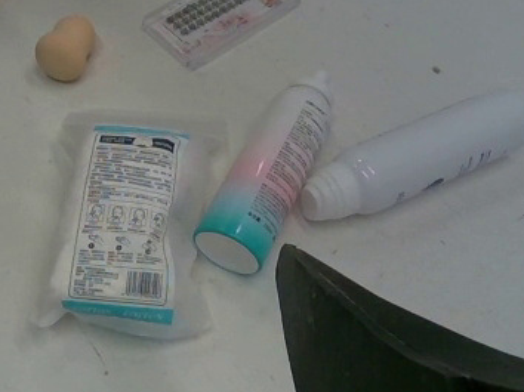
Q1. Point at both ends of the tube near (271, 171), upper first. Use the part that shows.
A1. (323, 71) and (221, 266)

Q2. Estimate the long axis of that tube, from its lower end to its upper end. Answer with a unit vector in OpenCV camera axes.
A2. (0.39, -0.76, 0.52)

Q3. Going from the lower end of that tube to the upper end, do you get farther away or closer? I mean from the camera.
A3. Farther away.

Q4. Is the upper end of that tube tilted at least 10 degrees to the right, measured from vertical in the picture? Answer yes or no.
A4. Yes.

